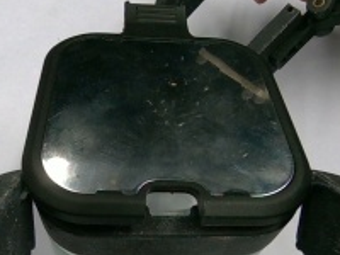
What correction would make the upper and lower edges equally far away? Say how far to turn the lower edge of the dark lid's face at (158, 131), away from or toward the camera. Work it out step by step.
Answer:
Normal (right, down, forward): x=0.14, y=-0.66, z=-0.74
Result: turn it away from the camera by 41°
